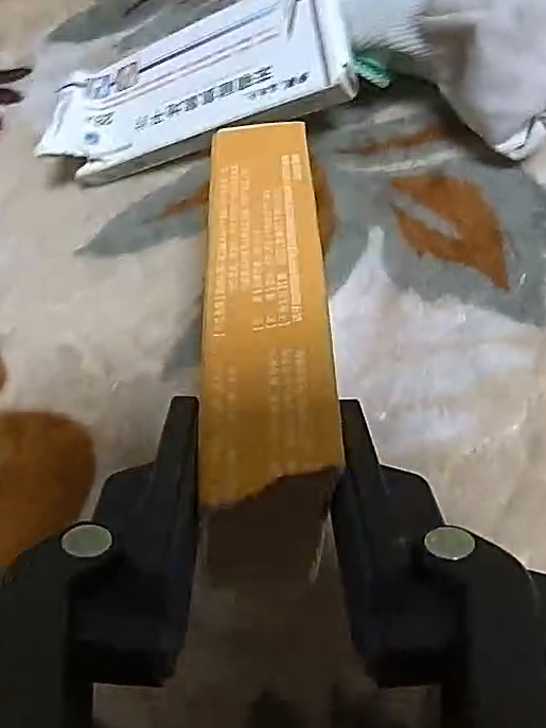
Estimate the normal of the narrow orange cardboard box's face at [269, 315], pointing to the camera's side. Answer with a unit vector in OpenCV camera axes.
(-0.05, -0.62, -0.78)
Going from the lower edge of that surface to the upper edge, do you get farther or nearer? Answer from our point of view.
Farther
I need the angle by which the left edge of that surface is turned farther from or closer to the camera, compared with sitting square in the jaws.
Farther from the camera by 4 degrees
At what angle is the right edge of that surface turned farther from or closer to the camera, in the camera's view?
Closer to the camera by 4 degrees
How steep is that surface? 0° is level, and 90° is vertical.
15 degrees
